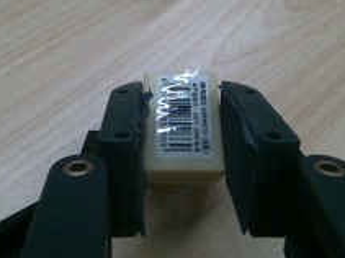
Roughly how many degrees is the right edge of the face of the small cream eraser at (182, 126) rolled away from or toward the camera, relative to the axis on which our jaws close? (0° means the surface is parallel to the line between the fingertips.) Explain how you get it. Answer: Normal (right, down, forward): x=0.09, y=-0.46, z=-0.88
Line between the fingertips: x=1.00, y=0.00, z=0.07
Result: 1° away from the camera
